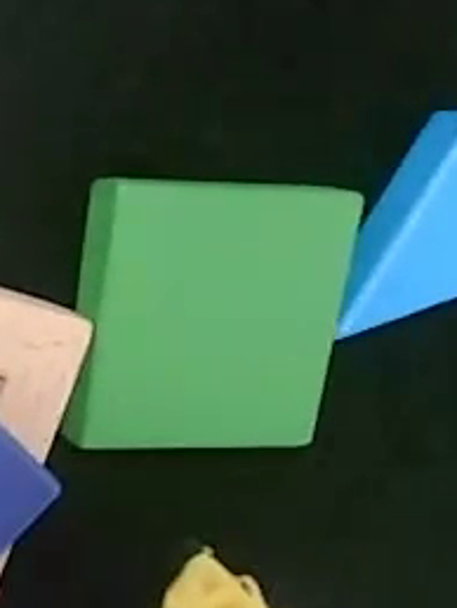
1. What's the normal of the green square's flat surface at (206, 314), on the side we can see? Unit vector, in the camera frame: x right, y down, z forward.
x=0.53, y=0.21, z=-0.82
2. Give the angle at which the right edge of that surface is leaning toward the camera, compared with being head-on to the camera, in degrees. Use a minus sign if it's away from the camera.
-32
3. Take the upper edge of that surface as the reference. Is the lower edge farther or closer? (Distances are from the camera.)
farther
